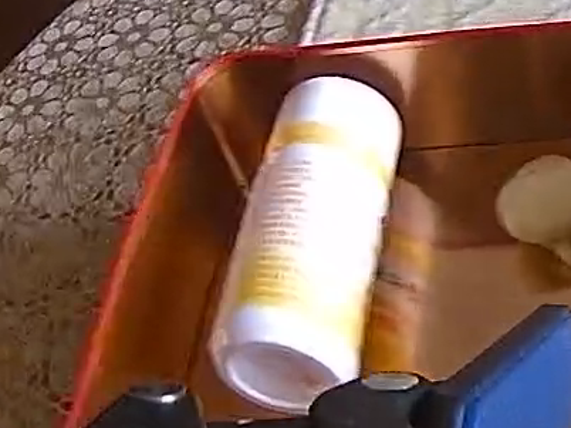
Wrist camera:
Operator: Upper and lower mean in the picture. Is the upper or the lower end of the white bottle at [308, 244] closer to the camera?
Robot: Lower
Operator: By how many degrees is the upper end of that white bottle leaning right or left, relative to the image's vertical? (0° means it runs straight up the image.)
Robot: 12 deg right
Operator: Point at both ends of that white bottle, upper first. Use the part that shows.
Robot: [349, 79] and [276, 412]
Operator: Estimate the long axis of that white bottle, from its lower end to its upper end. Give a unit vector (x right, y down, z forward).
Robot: (0.23, -0.81, 0.53)
